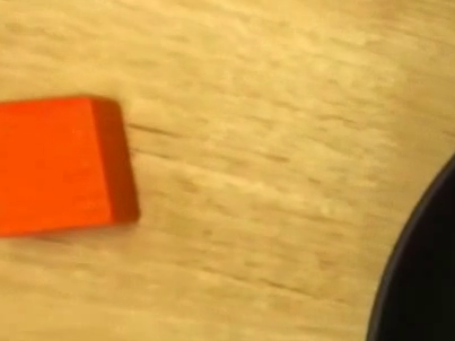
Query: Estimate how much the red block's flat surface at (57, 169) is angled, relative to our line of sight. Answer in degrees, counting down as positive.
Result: 1
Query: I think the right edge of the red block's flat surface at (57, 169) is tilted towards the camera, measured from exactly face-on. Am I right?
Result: Yes.
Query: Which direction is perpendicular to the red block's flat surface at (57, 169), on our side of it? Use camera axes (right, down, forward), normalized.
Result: (-0.29, 0.02, -0.96)
